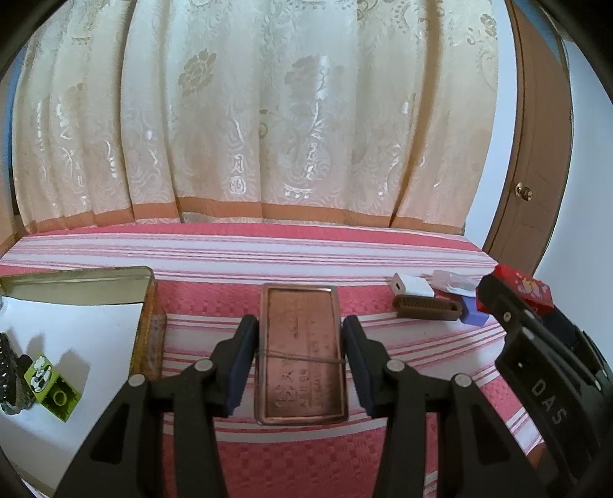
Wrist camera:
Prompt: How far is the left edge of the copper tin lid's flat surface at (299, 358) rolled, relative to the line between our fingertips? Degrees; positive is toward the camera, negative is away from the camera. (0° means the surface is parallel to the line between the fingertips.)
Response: 3

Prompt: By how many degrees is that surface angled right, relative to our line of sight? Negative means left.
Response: 4

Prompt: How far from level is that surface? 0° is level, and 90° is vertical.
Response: 20°

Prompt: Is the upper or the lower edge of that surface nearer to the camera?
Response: lower

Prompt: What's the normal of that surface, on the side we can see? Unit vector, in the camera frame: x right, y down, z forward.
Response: [0.09, -0.66, -0.75]

